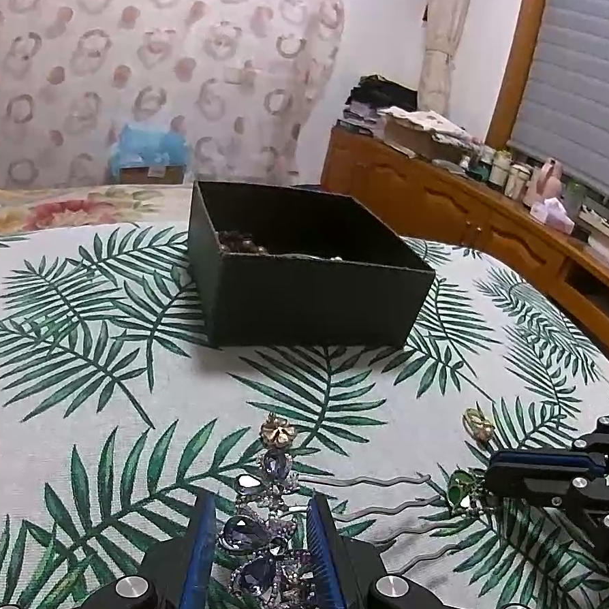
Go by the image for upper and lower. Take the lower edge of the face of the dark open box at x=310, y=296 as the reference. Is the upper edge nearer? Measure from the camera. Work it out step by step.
Normal (right, down, forward): [0.30, 0.57, -0.77]
Result: yep
